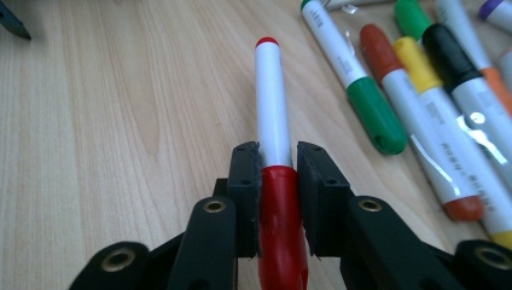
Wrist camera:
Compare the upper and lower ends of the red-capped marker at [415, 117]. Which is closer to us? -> Lower
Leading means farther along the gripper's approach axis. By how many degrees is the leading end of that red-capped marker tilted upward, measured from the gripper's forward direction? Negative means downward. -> 44
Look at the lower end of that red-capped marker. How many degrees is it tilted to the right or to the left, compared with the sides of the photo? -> Right by 30°
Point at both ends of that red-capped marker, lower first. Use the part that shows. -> [475, 220] and [363, 27]
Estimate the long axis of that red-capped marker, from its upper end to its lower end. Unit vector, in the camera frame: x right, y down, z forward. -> [0.19, 0.86, -0.47]
